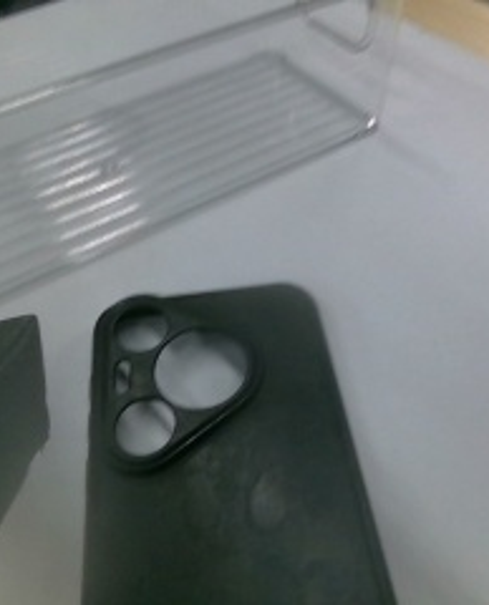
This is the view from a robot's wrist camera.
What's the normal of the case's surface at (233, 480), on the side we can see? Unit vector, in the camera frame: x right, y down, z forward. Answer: (-0.02, -0.61, -0.79)
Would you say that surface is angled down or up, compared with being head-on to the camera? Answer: Up.
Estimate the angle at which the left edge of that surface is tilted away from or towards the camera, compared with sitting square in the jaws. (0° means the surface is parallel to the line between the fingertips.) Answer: 2° away from the camera.
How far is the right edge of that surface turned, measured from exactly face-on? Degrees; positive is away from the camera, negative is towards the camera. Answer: -2
